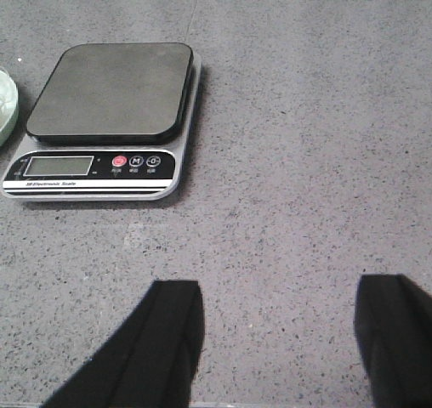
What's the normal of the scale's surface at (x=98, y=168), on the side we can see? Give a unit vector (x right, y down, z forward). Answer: (-0.14, -0.51, -0.85)
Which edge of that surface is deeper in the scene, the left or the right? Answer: The left edge
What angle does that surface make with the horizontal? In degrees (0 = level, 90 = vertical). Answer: 7 deg
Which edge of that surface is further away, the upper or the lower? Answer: The upper edge
